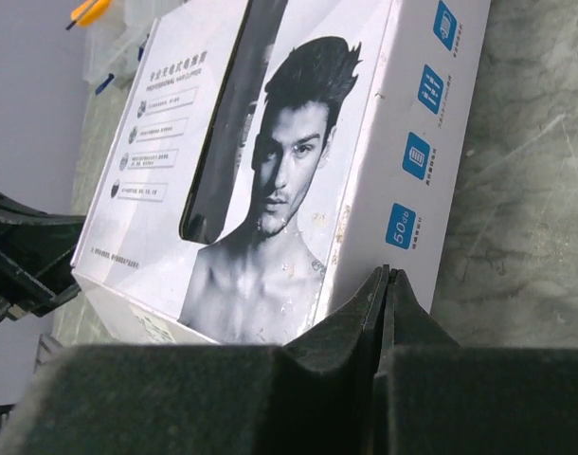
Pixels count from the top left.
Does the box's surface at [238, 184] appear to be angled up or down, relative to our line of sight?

Up

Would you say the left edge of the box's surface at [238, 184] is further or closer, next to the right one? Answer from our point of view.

Further

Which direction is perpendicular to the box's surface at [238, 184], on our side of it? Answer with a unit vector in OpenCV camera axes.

(-0.77, -0.24, -0.59)

